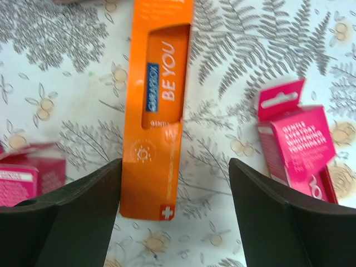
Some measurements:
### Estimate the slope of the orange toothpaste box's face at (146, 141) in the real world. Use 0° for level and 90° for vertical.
1°

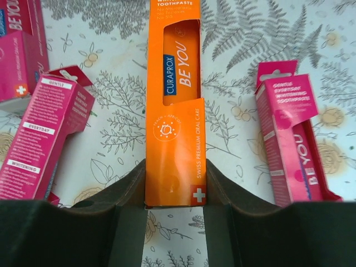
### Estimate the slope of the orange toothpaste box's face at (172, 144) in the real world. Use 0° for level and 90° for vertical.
3°

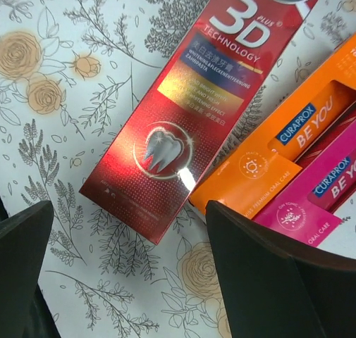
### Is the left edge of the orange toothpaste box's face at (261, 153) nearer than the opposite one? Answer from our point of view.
yep

